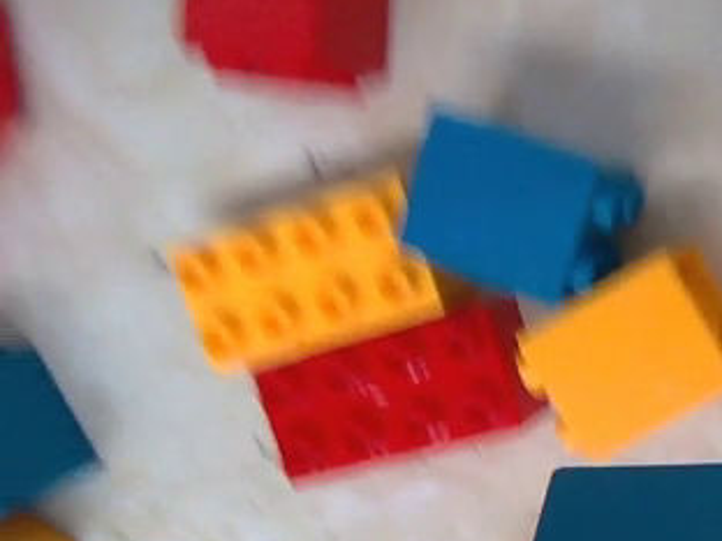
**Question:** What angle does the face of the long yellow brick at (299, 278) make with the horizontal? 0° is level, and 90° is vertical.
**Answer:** 1 degree

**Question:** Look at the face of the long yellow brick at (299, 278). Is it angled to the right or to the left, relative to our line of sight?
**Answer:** to the left

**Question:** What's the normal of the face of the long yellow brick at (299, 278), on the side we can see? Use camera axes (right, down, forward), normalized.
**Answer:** x=-0.50, y=0.10, z=-0.86

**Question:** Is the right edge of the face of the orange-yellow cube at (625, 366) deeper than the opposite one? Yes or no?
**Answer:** no

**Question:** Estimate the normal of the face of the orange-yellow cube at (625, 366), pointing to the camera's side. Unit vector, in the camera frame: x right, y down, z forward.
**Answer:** x=-0.48, y=0.10, z=-0.87

